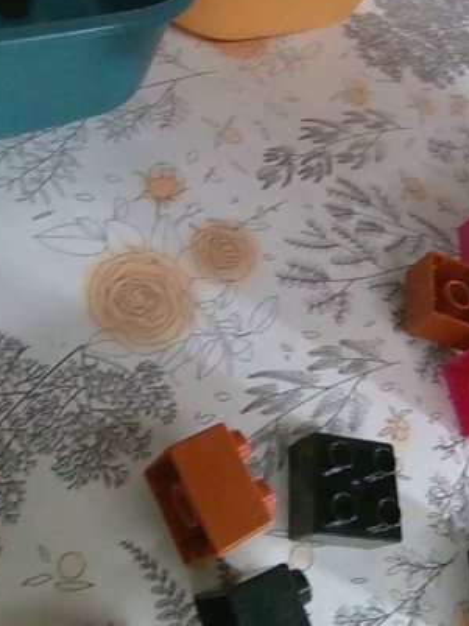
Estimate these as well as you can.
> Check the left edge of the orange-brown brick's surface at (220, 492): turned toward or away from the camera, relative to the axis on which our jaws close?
Toward the camera
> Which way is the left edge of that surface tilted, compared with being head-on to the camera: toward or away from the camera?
Toward the camera
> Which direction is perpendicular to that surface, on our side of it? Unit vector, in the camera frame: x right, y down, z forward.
x=0.32, y=-0.43, z=-0.85
